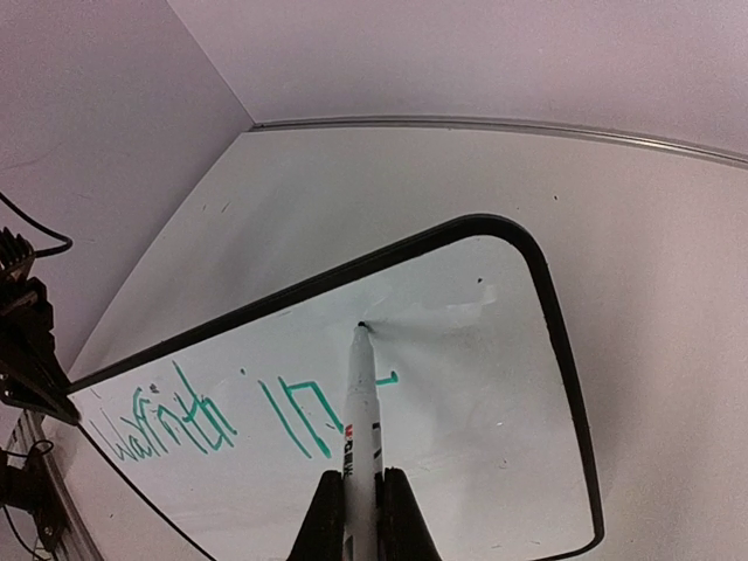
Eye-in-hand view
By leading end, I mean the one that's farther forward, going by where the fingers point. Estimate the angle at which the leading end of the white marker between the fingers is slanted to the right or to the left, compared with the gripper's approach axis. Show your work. Ends: upper <363, 323>; lower <361, 560>
Axis, lower to upper (right, down, forward): [-0.02, -0.47, 0.88]
Fingers: [-0.02, -0.44, 0.90]
Result: 0°.
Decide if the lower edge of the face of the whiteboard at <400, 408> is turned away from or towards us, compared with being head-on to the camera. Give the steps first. Normal (right, down, forward): [-0.18, 0.39, -0.90]
Result: Away.
